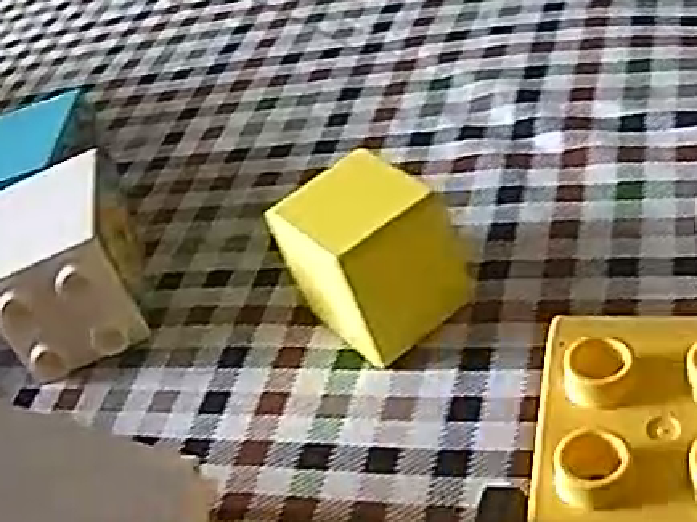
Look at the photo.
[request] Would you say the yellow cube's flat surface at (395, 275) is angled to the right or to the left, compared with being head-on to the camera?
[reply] Right.
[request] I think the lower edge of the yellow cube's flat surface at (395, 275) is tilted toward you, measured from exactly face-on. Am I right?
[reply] Nope.
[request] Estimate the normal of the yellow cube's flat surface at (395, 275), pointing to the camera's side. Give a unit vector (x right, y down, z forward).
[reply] [0.53, 0.33, -0.78]
